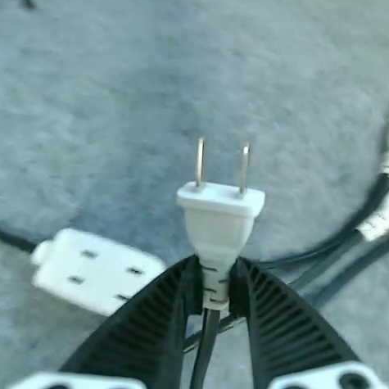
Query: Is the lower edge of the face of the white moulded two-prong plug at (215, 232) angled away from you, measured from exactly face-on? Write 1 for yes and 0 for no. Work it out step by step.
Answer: Normal (right, down, forward): x=-0.35, y=0.48, z=-0.81
Result: 1
